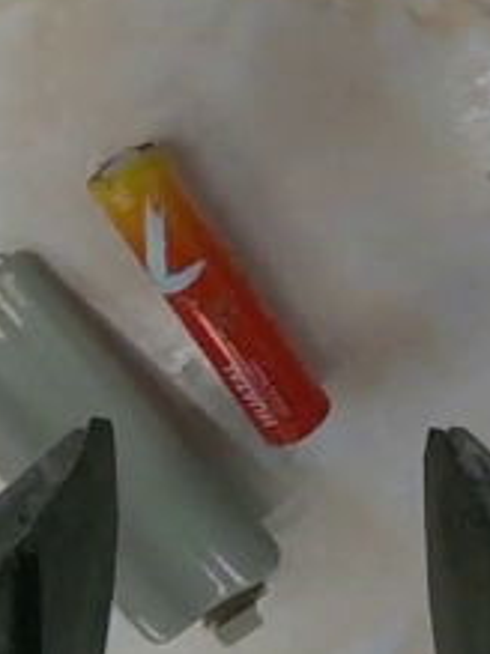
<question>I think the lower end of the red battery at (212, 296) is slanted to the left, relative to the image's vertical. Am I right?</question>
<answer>No</answer>
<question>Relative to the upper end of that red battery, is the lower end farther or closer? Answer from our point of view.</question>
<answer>Farther</answer>
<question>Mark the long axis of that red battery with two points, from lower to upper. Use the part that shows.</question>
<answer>(308, 436) and (117, 155)</answer>
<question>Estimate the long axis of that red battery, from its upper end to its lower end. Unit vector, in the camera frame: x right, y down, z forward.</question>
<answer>(0.53, 0.78, 0.34)</answer>
